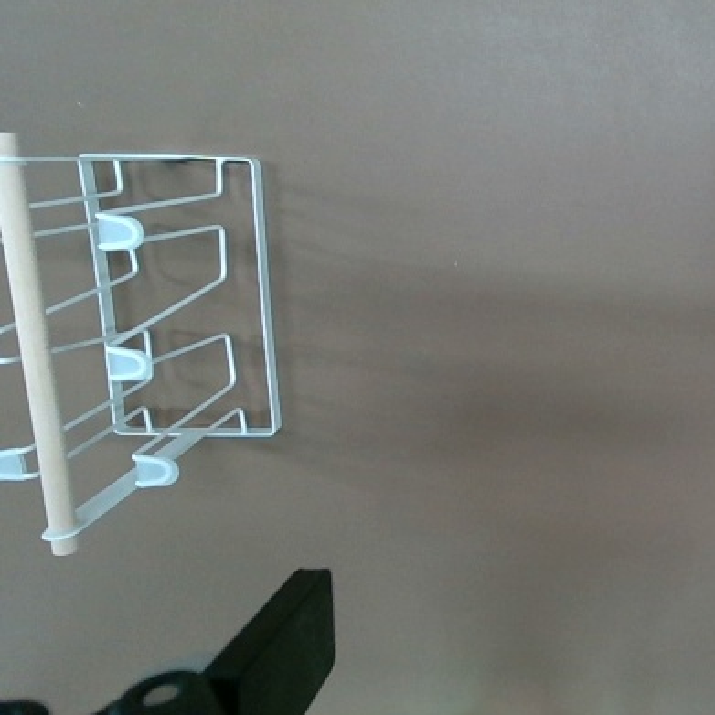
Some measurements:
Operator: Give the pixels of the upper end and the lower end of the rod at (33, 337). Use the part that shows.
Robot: (2, 134) and (63, 533)
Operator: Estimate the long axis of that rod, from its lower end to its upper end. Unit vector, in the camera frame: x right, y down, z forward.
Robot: [-0.03, -0.95, -0.32]
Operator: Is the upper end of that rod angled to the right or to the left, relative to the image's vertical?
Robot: left
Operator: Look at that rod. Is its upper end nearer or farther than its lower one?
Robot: nearer
